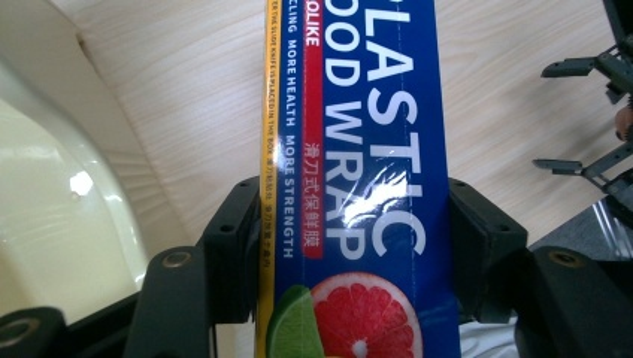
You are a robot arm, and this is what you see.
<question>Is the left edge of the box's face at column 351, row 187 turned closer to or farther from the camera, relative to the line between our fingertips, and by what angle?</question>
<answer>5° closer.</answer>
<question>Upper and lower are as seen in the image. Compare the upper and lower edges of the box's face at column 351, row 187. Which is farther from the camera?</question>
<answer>Upper.</answer>
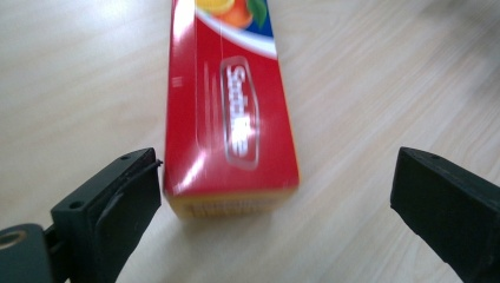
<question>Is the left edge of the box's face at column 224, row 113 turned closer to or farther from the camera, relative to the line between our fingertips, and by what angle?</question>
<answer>7° closer.</answer>
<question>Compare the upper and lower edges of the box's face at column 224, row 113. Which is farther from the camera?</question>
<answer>Upper.</answer>
